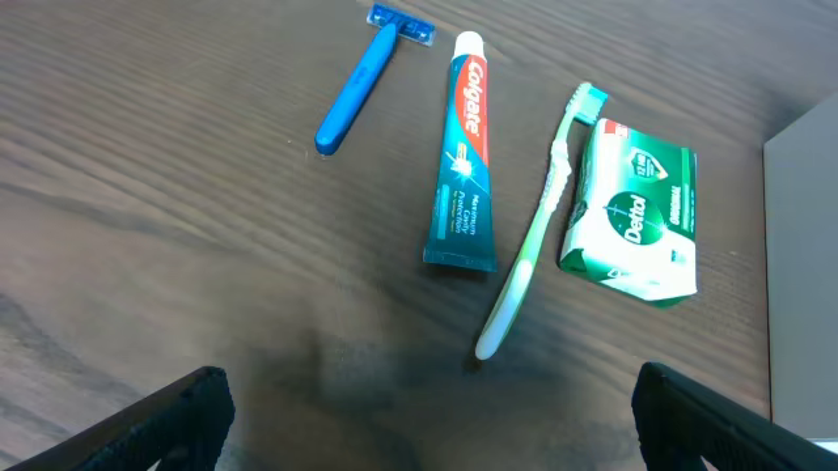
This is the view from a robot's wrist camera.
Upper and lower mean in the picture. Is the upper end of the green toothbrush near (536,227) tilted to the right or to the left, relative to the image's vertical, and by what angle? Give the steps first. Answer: Ends: upper (584,82); lower (490,363)
Result: 18° right
